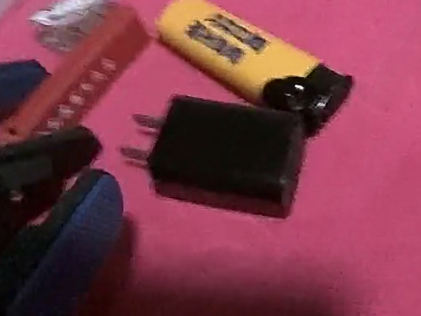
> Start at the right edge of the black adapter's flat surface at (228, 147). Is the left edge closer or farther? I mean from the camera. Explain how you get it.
Normal (right, down, forward): (-0.23, -0.45, -0.86)
Result: Farther.
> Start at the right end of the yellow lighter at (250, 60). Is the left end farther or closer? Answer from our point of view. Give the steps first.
Ends: left (163, 9); right (339, 110)
Axis, right to left (right, down, forward): (-0.70, -0.51, 0.50)
Result: Farther.
